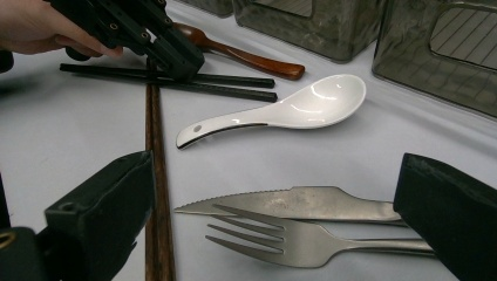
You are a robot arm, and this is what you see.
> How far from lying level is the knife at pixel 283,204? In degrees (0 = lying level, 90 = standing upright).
1 degree
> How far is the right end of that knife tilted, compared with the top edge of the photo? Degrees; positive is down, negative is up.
1
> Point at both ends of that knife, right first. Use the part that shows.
403,206 and 175,201
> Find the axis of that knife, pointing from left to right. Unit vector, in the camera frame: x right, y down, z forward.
(0.98, -0.03, -0.21)
